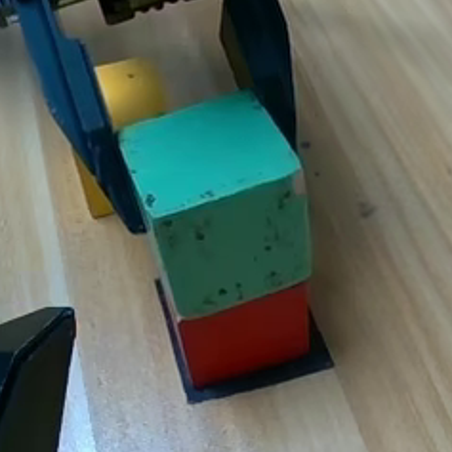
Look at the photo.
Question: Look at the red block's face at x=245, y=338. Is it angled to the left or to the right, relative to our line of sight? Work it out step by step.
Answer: Normal (right, down, forward): [0.28, 0.66, -0.70]
Result: Right.

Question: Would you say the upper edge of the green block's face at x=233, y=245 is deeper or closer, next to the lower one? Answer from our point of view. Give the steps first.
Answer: Normal (right, down, forward): [0.29, 0.61, -0.74]
Result: Closer.

